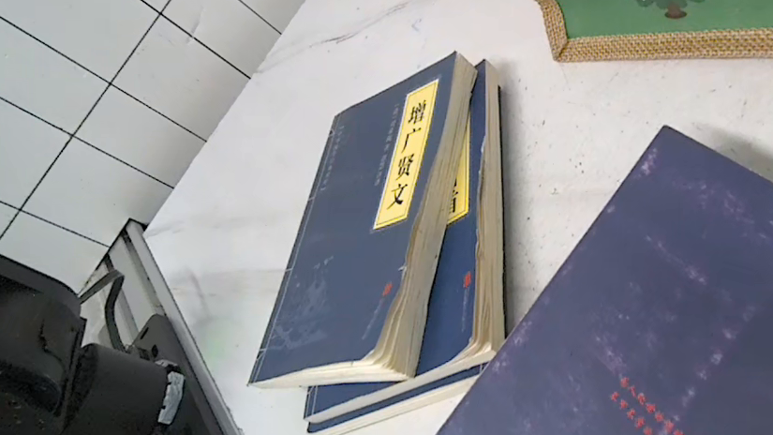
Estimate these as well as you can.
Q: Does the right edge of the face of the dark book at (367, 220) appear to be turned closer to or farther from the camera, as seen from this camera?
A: Closer to the camera
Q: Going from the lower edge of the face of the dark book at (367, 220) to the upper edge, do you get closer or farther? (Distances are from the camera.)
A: Farther
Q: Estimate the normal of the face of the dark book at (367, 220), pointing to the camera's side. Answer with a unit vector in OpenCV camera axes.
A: [-0.75, -0.44, -0.49]
